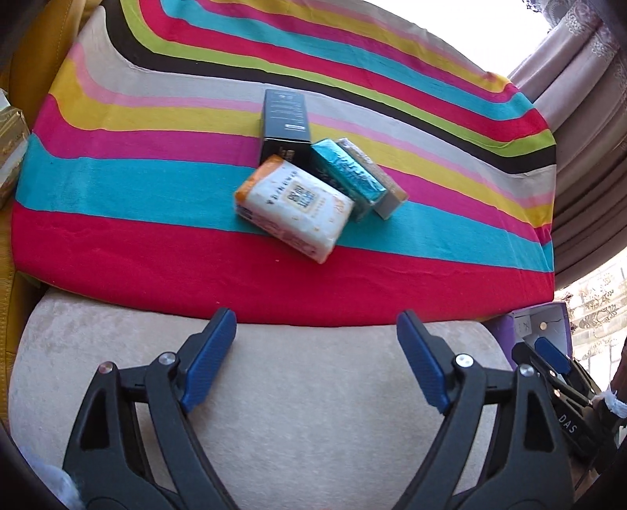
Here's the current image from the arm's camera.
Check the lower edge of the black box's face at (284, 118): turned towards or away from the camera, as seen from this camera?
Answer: towards
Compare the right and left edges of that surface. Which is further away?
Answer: right
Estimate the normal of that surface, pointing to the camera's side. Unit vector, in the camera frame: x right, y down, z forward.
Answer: x=0.27, y=-0.39, z=-0.88
